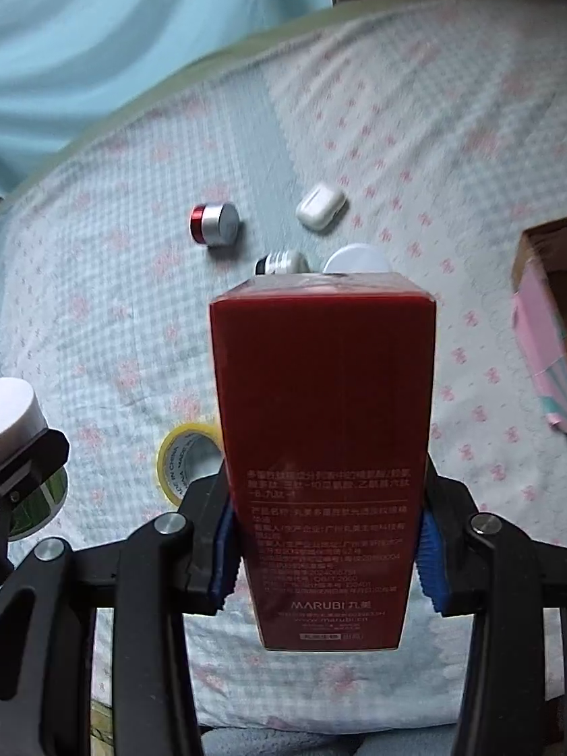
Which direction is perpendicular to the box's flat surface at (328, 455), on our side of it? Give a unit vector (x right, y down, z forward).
[-0.11, 0.32, -0.94]
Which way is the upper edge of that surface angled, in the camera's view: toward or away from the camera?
Toward the camera
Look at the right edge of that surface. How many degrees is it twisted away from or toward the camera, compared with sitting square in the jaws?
1° toward the camera
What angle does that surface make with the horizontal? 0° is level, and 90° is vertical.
30°
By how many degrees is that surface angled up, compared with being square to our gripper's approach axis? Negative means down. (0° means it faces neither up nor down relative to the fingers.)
2
